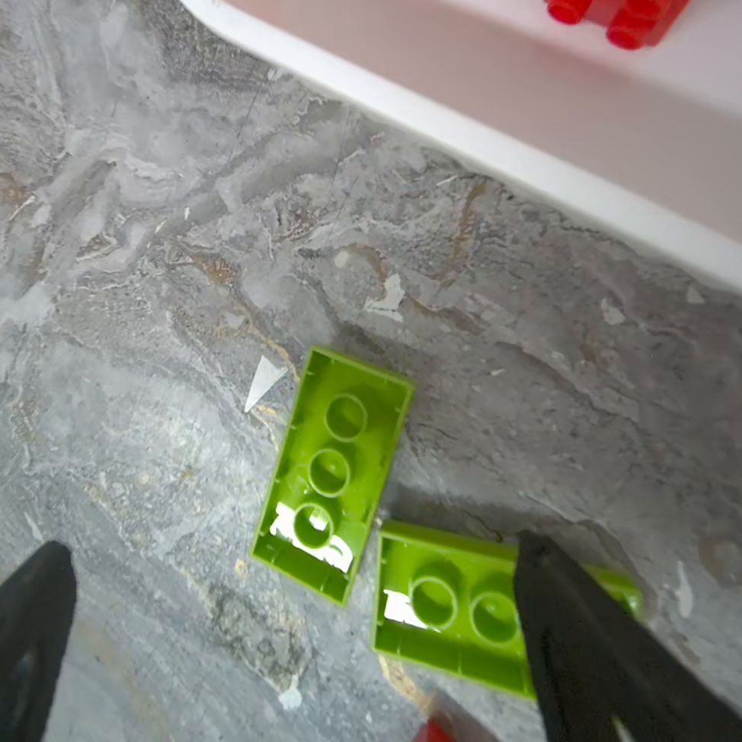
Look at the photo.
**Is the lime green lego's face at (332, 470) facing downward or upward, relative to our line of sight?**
Down

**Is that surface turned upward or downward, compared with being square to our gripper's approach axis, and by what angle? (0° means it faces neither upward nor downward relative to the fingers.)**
Up by 28°

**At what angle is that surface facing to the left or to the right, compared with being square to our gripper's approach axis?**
Left by 18°

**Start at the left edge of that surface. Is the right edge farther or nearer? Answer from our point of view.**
Nearer

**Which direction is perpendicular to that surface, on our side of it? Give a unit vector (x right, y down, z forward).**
x=-0.15, y=0.13, z=-0.98

